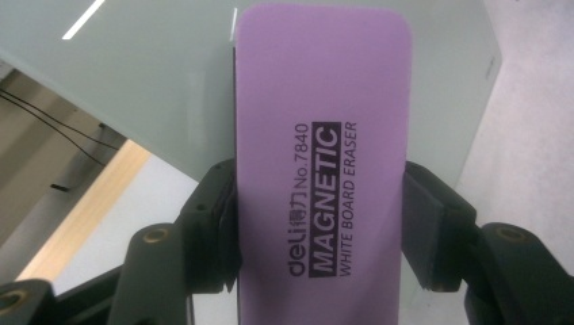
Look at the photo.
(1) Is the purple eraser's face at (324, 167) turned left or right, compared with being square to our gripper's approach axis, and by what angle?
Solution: 5° right.
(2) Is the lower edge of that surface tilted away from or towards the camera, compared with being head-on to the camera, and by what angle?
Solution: 5° away.
